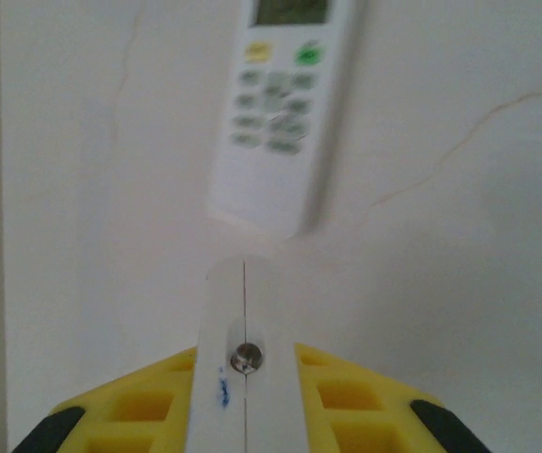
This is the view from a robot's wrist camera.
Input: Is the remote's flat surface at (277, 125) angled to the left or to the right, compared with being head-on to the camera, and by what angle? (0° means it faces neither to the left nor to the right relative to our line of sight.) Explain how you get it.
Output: Normal (right, down, forward): x=-0.54, y=0.06, z=-0.84
Result: 32° to the left
